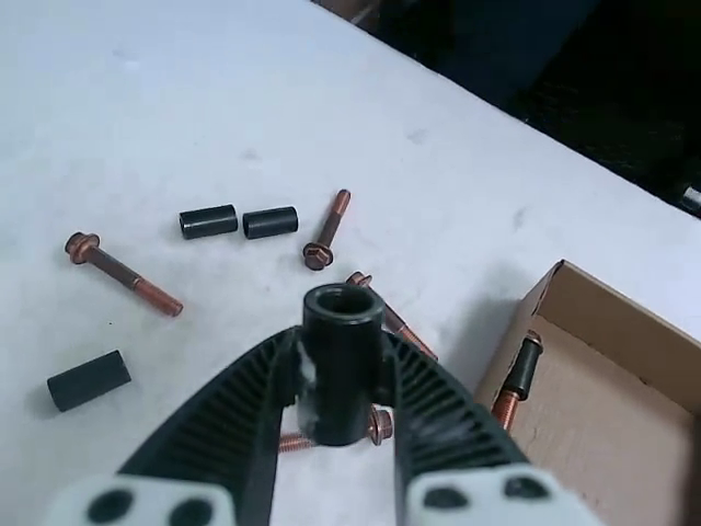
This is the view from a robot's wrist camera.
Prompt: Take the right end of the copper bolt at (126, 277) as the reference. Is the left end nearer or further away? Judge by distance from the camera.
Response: Further away.

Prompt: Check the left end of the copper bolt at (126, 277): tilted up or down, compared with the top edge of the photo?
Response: Up.

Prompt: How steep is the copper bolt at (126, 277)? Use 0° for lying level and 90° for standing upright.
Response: 2°.

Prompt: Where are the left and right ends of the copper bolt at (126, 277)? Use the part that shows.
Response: (68, 238) and (180, 312)

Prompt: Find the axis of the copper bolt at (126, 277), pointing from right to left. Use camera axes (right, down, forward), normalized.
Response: (-0.84, -0.52, 0.13)

